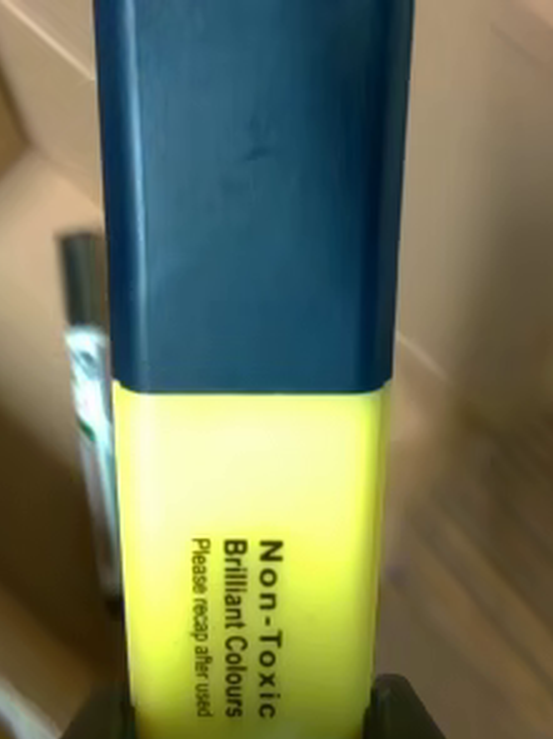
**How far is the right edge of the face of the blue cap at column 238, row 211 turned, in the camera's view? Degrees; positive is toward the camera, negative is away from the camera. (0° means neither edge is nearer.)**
0

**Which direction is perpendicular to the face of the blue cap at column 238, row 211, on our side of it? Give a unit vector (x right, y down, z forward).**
[0.04, 0.19, -0.98]

